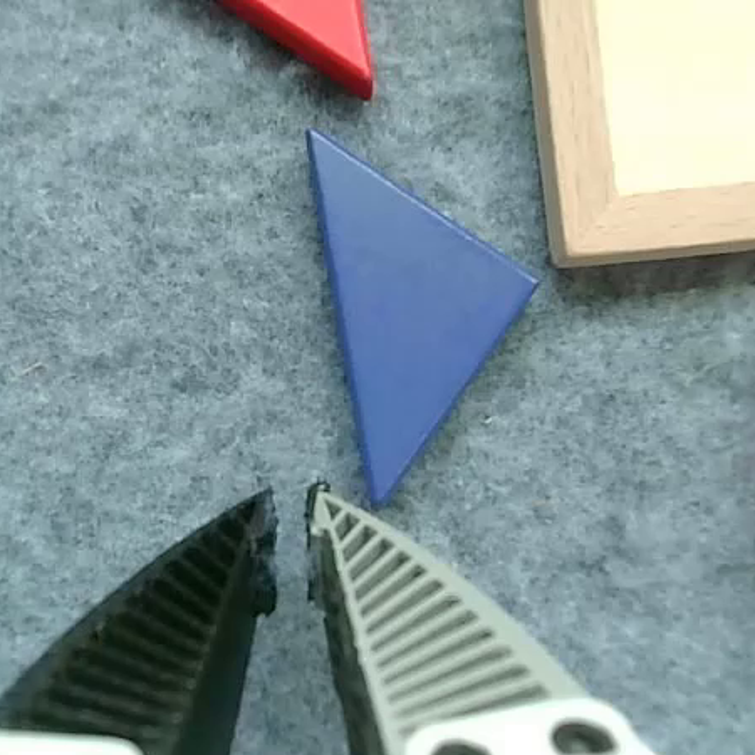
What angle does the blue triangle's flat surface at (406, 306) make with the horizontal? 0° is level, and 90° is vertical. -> 2°.
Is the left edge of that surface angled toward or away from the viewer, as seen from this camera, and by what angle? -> Toward by 3°.
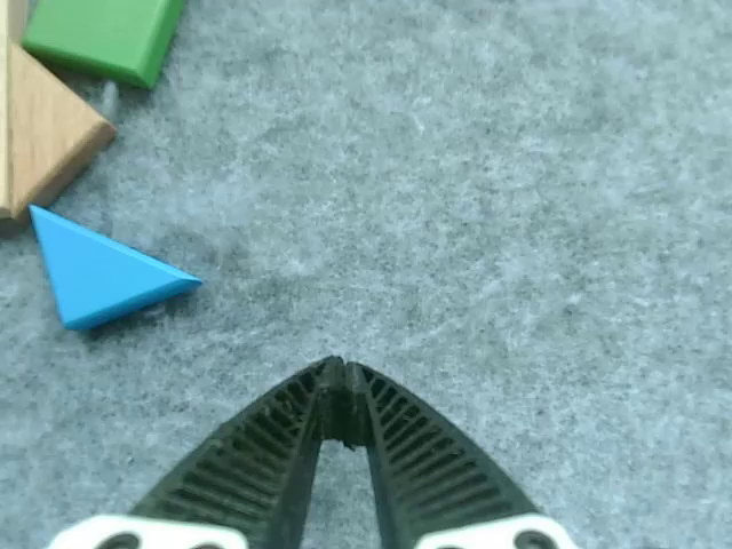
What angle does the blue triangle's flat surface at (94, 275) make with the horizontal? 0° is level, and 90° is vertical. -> 2°.
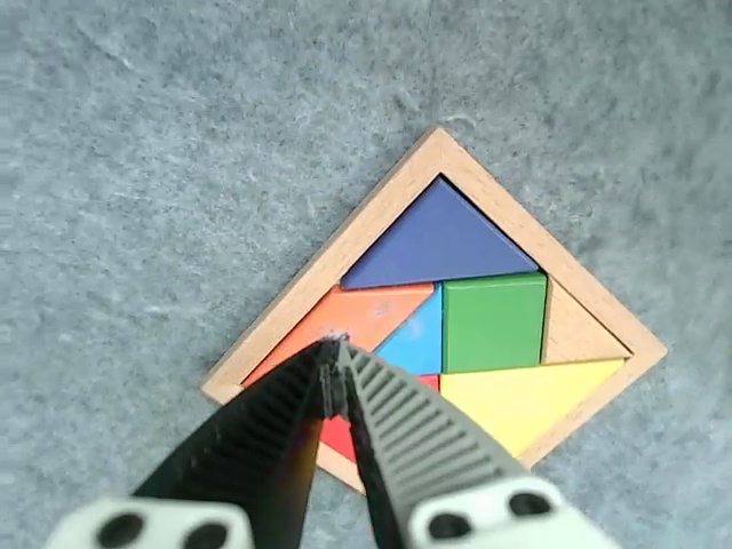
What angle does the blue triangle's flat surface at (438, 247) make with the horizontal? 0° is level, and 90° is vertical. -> 1°.
